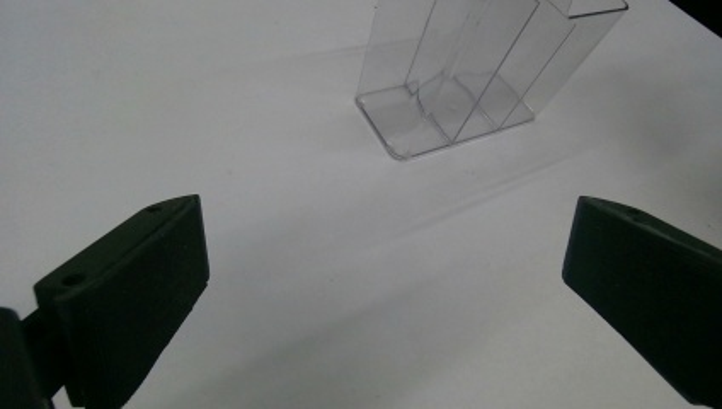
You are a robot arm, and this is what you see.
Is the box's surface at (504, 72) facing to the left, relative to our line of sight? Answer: no
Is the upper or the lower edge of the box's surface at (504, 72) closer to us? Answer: the upper edge
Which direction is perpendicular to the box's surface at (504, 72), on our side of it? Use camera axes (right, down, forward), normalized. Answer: [0.46, 0.81, -0.37]
